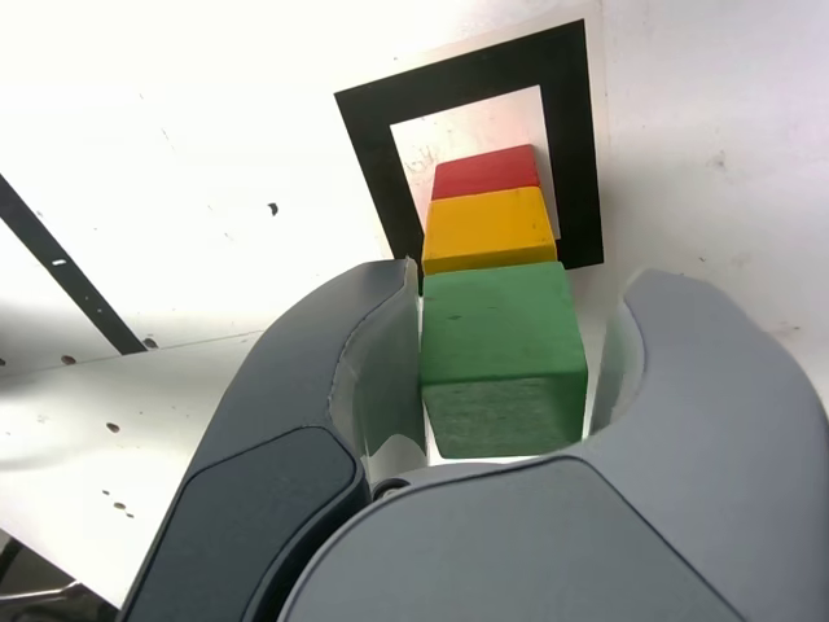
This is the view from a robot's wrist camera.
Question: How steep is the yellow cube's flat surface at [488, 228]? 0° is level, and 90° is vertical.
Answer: 89 degrees

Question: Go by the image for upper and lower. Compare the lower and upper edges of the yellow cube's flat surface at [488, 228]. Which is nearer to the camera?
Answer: lower

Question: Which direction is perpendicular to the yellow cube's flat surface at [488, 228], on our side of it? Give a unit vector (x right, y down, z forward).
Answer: x=-0.20, y=-0.79, z=-0.58

